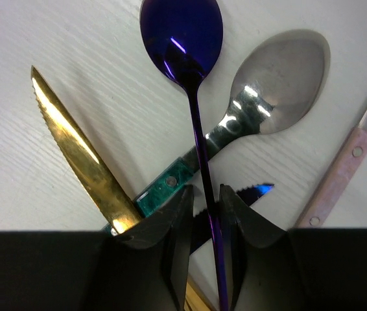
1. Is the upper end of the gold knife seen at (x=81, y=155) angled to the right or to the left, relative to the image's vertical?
Left.
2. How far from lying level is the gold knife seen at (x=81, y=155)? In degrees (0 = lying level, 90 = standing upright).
3°.
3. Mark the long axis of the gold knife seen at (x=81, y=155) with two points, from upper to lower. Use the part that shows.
(x=26, y=69) and (x=129, y=229)
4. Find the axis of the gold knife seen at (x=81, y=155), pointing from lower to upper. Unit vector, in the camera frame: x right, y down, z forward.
(-0.50, -0.86, -0.10)
